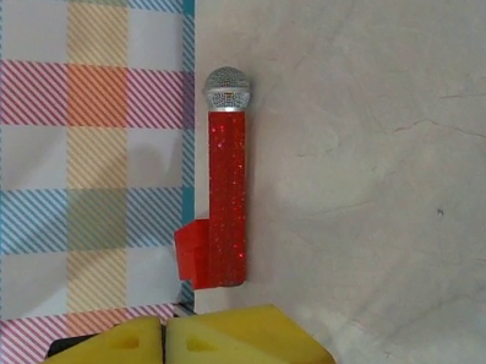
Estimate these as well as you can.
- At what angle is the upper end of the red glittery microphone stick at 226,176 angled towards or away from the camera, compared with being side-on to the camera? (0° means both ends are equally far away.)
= towards by 10 degrees
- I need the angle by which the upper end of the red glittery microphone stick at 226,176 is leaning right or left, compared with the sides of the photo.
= 0 degrees
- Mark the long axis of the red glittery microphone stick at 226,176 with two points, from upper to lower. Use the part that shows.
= 226,67 and 226,286
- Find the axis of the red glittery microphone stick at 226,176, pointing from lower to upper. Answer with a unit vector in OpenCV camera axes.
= (0.01, -0.98, -0.17)
